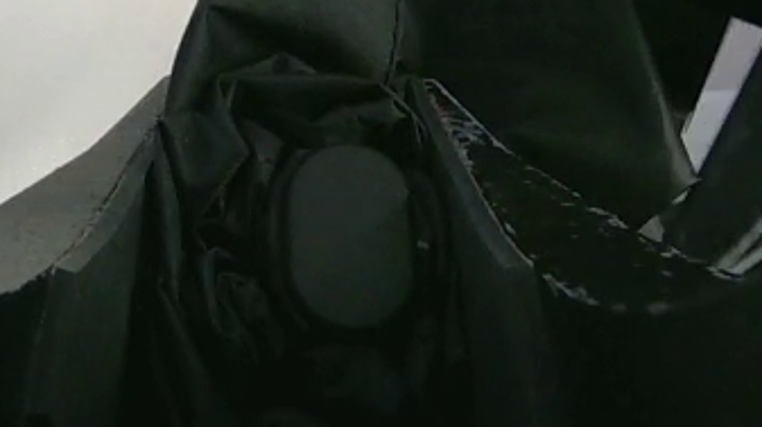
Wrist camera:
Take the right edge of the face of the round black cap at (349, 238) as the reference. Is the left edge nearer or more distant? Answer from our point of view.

Nearer

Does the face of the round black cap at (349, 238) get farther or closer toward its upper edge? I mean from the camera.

Farther

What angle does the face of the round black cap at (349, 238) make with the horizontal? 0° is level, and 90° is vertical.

45 degrees

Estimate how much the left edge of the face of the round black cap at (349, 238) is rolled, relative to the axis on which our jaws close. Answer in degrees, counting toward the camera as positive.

7

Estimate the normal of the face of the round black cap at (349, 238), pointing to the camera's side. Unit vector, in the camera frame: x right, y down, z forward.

x=0.18, y=-0.31, z=-0.93

